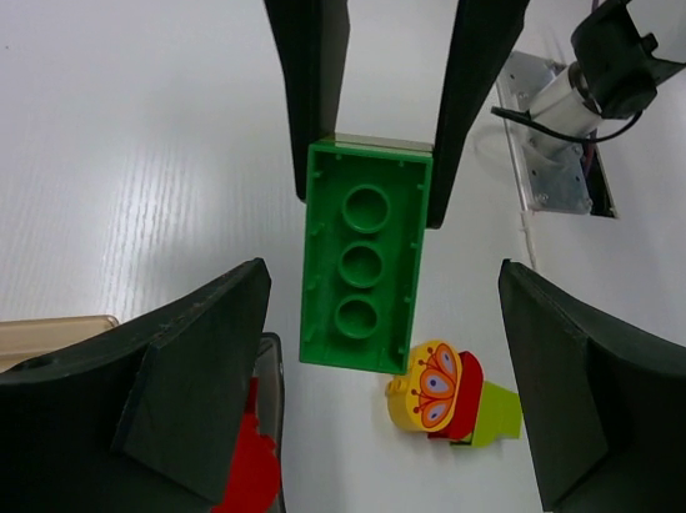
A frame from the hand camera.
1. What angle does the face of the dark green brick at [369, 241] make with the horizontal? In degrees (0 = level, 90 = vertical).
47°
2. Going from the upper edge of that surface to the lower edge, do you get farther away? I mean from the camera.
yes
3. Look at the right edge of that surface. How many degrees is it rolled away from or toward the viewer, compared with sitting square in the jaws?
toward by 3°
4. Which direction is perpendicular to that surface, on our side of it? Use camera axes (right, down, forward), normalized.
x=-0.17, y=0.34, z=-0.92
